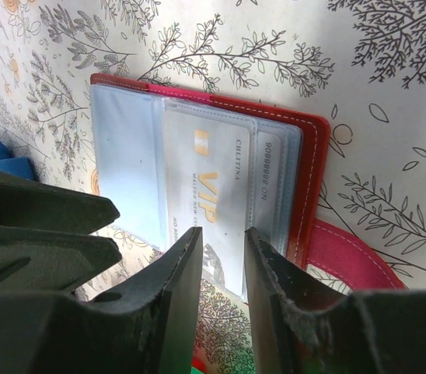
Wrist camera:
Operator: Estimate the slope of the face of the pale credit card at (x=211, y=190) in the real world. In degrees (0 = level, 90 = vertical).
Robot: 2°.
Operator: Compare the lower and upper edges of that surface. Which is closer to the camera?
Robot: Upper.
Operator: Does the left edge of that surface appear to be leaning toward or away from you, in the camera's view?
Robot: Away.
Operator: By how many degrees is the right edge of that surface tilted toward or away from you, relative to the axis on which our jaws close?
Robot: 39° toward.
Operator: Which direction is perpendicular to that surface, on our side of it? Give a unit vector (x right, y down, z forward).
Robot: (-0.65, 0.31, -0.69)
